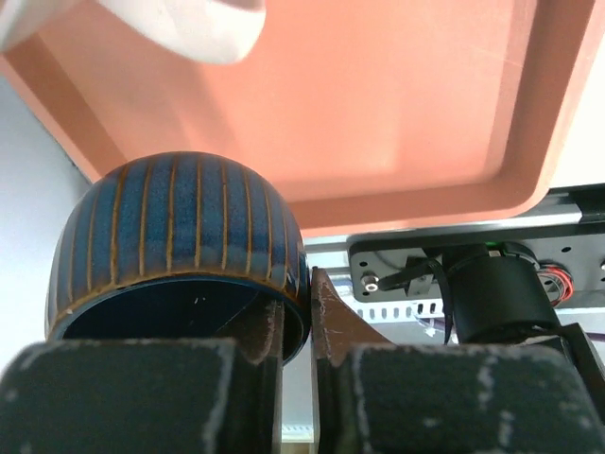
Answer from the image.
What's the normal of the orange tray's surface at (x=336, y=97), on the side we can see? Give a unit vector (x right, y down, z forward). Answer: x=-0.05, y=0.72, z=-0.70
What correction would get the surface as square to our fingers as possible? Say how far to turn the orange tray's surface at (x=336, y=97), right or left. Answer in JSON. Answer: {"turn": "right", "degrees": 3}
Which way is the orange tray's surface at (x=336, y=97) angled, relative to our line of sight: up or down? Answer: down
